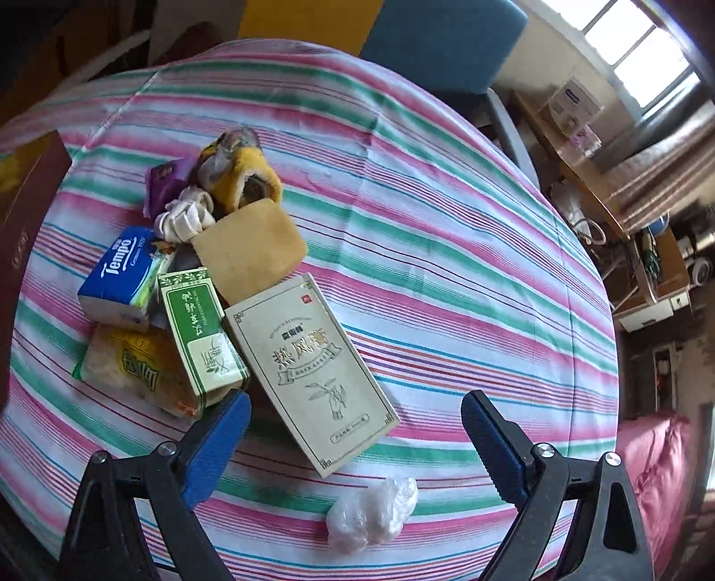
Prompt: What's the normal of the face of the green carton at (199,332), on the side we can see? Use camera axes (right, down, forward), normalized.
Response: [0.51, -0.59, -0.62]

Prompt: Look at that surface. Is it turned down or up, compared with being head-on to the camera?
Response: up

